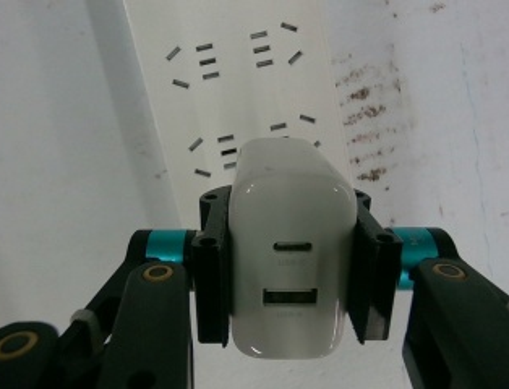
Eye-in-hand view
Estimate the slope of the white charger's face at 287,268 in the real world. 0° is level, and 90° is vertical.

7°

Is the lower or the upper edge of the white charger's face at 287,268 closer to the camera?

upper

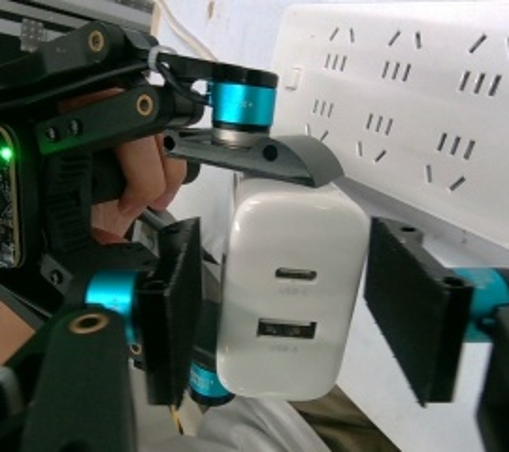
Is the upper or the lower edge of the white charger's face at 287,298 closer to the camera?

upper

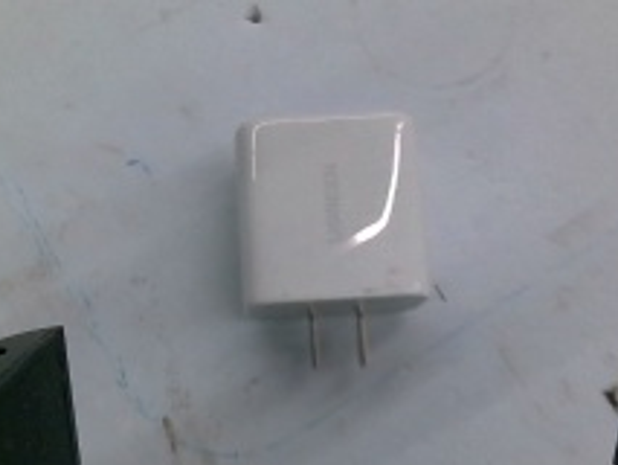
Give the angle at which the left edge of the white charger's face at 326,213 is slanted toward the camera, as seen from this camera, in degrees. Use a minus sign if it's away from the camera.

3

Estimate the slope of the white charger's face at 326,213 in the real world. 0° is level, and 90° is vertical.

1°

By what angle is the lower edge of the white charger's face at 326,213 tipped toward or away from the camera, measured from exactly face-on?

19° toward

